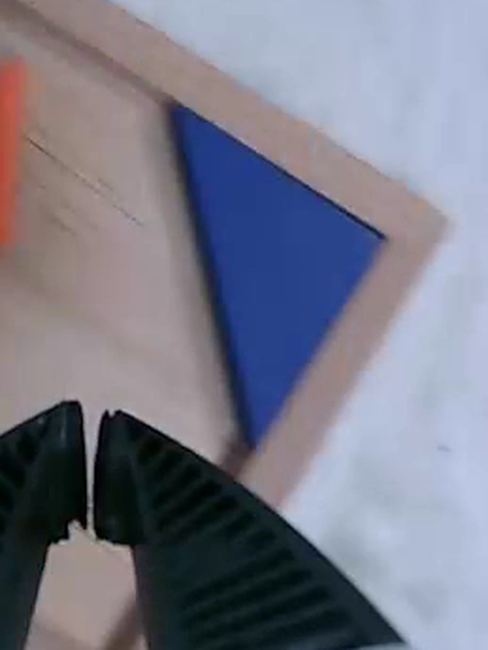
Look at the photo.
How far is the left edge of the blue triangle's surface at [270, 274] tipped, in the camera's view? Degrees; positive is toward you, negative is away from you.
5
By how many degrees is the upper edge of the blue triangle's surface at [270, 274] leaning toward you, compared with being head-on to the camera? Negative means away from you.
0
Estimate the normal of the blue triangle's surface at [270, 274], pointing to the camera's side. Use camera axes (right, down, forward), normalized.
[0.05, 0.07, -1.00]
